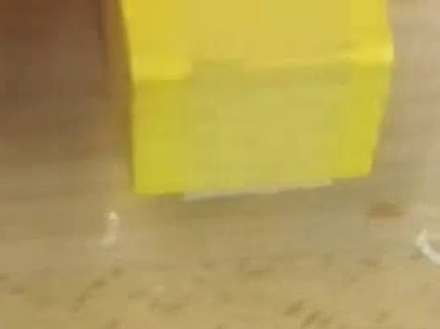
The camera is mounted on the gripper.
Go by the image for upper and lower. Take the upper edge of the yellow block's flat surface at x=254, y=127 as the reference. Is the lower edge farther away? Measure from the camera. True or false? true
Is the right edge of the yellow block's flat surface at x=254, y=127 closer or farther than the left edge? farther
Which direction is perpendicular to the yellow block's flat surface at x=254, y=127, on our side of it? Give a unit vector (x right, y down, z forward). [0.17, 0.66, -0.73]
